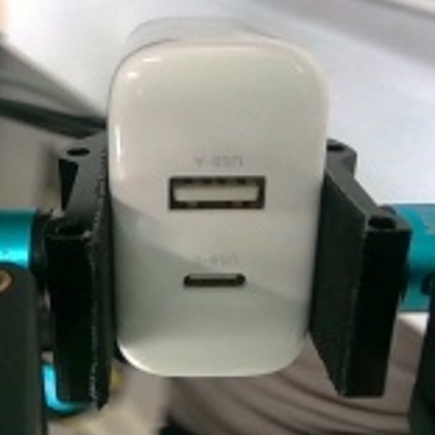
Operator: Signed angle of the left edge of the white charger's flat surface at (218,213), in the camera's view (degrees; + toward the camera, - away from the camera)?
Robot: 6
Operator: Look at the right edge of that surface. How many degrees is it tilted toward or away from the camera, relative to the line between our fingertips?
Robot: 1 degree toward the camera
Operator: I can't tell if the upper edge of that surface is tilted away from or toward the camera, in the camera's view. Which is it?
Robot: Toward the camera
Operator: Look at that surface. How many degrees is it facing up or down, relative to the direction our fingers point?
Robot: 0 degrees
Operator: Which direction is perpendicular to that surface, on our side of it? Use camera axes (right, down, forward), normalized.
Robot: x=0.10, y=0.37, z=-0.92
